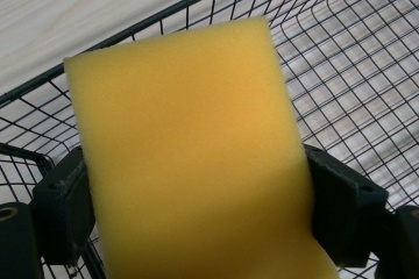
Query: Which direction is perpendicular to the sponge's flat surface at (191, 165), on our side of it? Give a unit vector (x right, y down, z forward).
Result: x=0.21, y=-0.04, z=-0.98
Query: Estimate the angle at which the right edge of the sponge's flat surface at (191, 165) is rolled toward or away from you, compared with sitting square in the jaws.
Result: away by 4 degrees
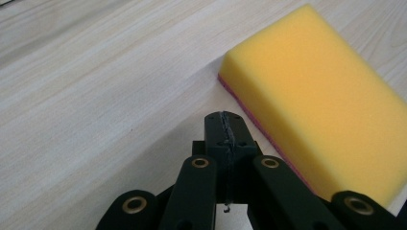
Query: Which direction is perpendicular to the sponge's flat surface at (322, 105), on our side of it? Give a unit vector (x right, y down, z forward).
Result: x=0.15, y=-0.28, z=-0.95
